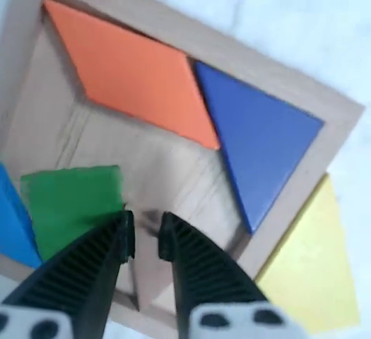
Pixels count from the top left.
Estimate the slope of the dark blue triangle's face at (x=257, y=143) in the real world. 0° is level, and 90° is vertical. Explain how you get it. Normal (right, down, forward): (0.04, 0.31, -0.95)
Up: (0.03, 0.36, -0.93)
Result: 3°
